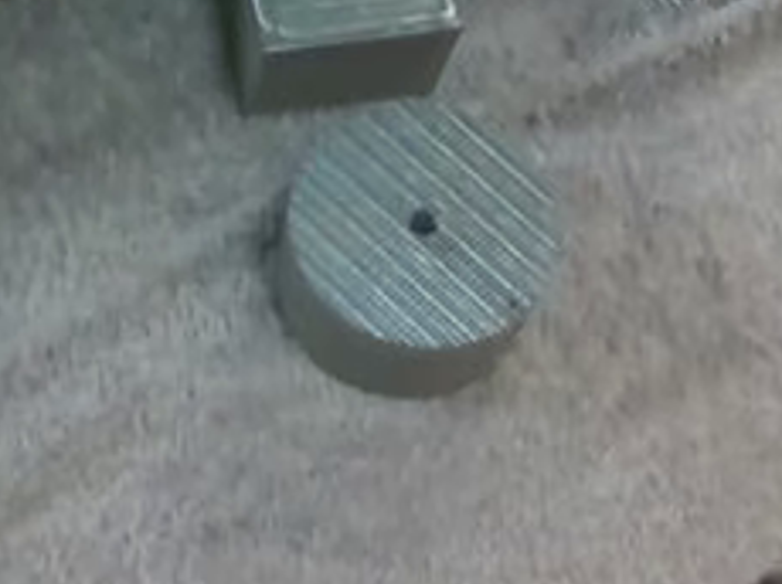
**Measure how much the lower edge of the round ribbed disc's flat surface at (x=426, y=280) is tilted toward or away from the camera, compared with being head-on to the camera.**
toward by 21°

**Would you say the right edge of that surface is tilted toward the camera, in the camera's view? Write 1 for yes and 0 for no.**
0

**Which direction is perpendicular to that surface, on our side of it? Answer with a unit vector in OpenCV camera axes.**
x=0.15, y=-0.35, z=-0.93

